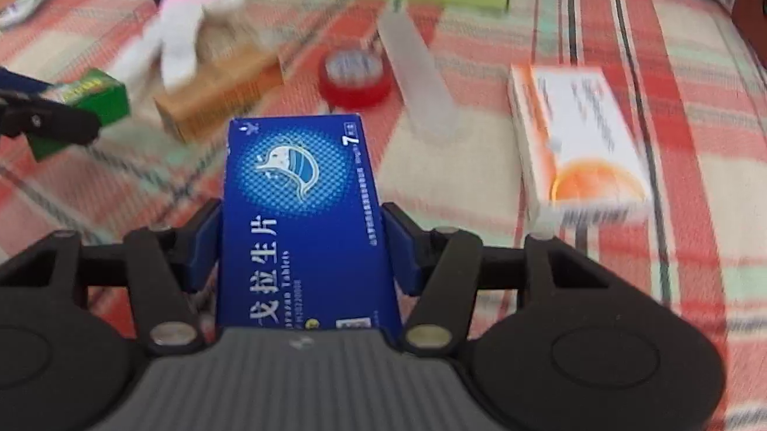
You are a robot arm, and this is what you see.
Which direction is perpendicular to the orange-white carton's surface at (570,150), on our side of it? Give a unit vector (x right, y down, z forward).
x=-0.04, y=-0.59, z=-0.80
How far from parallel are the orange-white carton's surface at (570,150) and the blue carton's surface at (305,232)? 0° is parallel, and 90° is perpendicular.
10 deg
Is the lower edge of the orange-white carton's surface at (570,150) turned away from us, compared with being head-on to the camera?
no
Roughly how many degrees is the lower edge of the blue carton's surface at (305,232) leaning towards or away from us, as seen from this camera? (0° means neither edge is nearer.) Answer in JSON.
{"direction": "towards", "degrees": 30}
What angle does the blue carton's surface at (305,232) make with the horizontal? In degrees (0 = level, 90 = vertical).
7 deg
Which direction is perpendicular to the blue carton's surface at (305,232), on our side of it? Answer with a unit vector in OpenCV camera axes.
x=0.11, y=-0.53, z=-0.84
